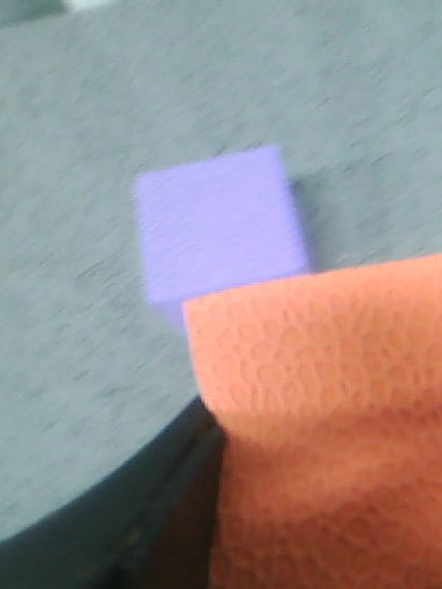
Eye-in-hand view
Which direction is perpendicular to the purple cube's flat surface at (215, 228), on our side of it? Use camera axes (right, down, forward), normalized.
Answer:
(-0.32, -0.39, -0.86)
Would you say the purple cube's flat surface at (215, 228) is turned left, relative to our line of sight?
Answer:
Yes.
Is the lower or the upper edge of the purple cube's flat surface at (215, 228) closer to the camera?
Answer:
The lower edge.
